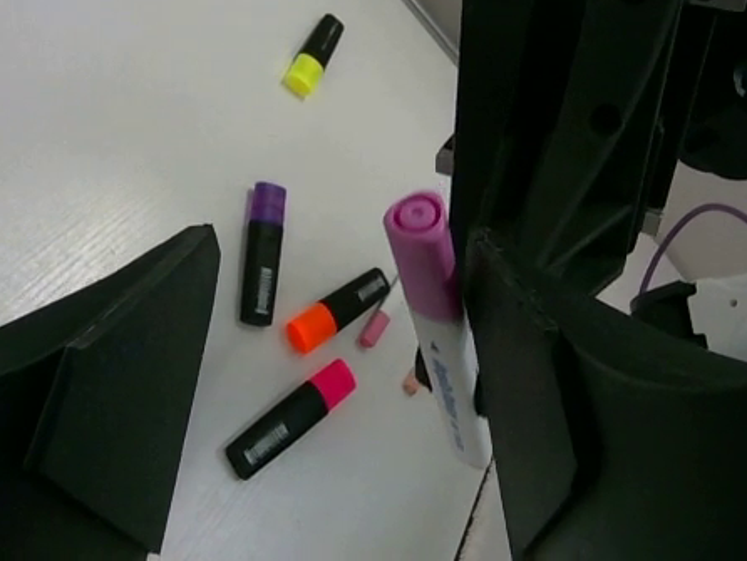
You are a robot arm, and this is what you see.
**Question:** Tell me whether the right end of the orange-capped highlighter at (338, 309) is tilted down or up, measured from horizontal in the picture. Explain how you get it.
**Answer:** Ends: right (386, 277); left (289, 342)
Result: up

